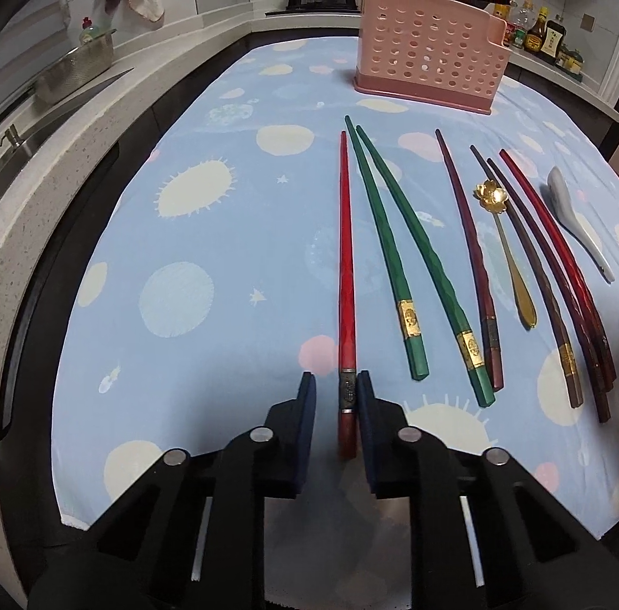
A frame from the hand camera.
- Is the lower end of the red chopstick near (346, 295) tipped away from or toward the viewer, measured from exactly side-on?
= Toward the viewer
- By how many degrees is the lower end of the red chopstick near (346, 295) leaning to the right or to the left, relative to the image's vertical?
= To the right by 1 degree
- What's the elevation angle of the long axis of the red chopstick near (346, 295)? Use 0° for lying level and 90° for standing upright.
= 1 degree
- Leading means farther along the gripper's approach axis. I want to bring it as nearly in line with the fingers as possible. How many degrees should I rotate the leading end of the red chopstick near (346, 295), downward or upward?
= Turn it downward by 47 degrees
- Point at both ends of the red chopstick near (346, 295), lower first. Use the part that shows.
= (347, 459) and (343, 131)
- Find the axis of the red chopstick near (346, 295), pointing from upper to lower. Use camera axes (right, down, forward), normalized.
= (-0.05, 0.89, -0.46)
